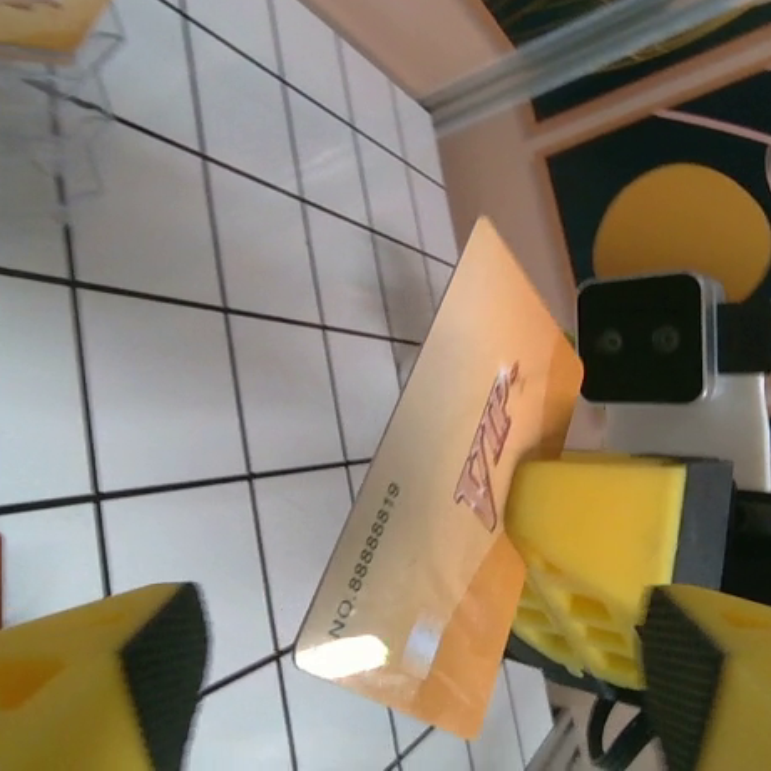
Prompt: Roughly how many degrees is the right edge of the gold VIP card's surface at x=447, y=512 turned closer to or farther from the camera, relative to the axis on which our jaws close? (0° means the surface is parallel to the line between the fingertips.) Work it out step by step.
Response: Normal (right, down, forward): [0.72, 0.01, -0.69]
Line between the fingertips: [1.00, 0.00, -0.05]
Result: Farther by 49°.

